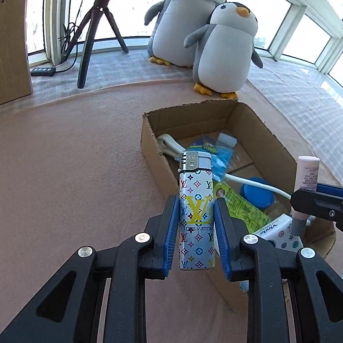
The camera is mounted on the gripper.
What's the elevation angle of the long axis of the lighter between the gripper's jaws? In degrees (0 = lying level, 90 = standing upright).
17°

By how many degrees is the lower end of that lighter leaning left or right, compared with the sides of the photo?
Right by 1°

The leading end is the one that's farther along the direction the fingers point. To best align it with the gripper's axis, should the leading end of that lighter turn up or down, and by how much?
Turn it down by 54°

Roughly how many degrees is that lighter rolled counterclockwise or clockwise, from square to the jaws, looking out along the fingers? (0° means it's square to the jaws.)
Counterclockwise by 2°

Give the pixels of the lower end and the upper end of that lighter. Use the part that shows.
<198, 269> and <195, 151>

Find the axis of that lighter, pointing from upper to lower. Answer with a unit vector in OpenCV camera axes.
x=-0.01, y=0.97, z=-0.25

